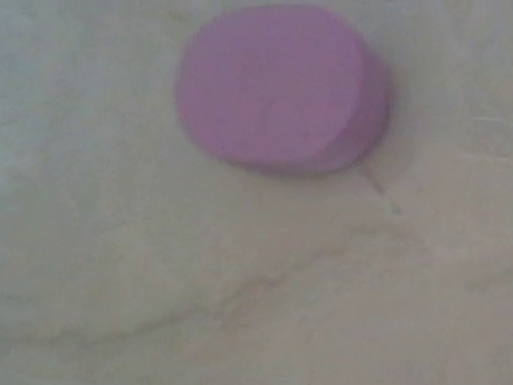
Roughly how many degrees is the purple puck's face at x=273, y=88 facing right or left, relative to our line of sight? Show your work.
Normal (right, down, forward): x=-0.55, y=-0.14, z=-0.82
Result: Left by 33°.

